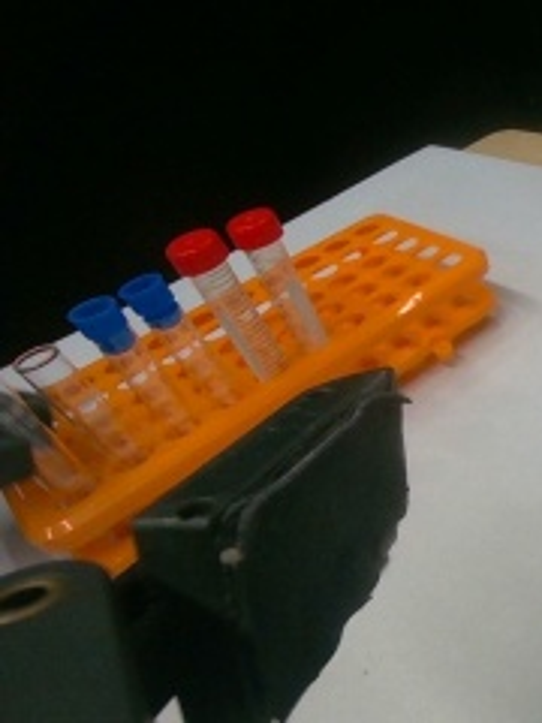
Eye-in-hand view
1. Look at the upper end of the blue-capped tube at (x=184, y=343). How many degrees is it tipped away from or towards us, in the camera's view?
43° towards us.
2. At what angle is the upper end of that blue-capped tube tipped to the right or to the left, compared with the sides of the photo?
37° to the left.
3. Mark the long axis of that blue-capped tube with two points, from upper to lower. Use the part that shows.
(x=135, y=277) and (x=230, y=405)
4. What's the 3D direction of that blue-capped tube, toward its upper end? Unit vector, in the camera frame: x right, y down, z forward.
(-0.32, -0.61, -0.72)
